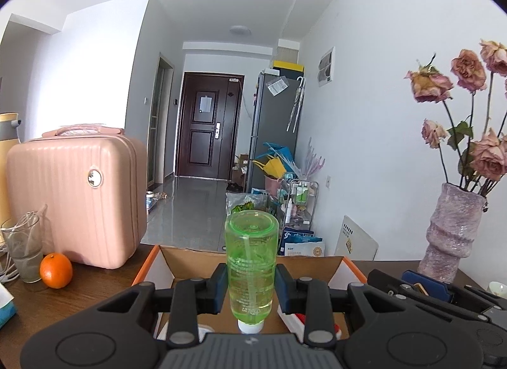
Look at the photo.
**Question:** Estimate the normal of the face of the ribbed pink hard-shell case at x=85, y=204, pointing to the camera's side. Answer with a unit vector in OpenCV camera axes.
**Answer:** (0.13, 0.25, -0.96)

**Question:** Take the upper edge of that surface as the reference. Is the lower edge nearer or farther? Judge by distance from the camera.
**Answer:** Farther.

